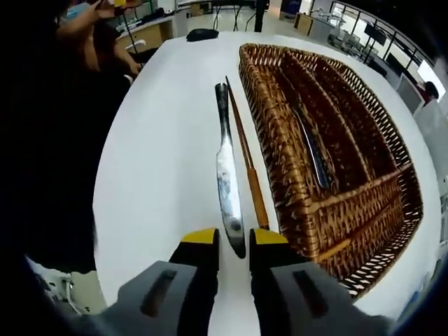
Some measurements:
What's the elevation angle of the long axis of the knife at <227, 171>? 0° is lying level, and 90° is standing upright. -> 0 deg
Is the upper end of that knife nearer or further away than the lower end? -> further away
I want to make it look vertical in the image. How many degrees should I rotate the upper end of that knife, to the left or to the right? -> turn it 5 deg right
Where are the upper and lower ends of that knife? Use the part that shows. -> <221, 83> and <235, 258>
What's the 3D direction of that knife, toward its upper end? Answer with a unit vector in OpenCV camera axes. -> x=-0.07, y=-0.91, z=0.40
